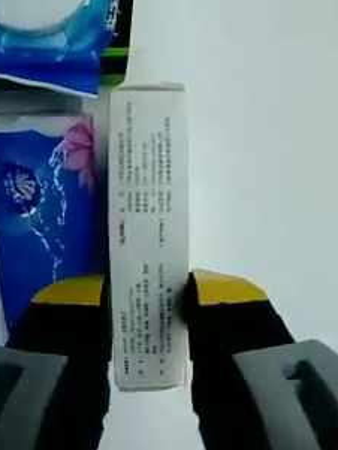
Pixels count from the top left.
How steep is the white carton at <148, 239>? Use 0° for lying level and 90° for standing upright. 1 degree
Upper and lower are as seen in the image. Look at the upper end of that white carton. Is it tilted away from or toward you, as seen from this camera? toward
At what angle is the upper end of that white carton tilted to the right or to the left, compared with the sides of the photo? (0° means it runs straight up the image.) 1 degree right
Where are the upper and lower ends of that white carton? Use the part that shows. <151, 87> and <146, 389>
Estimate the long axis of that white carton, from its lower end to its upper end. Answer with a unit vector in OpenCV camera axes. [0.01, -0.99, -0.10]
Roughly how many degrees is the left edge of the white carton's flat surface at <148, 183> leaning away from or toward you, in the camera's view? 4 degrees toward
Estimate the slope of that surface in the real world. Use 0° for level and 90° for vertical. 6 degrees
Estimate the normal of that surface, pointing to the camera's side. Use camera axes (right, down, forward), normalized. [0.13, 0.18, -0.98]
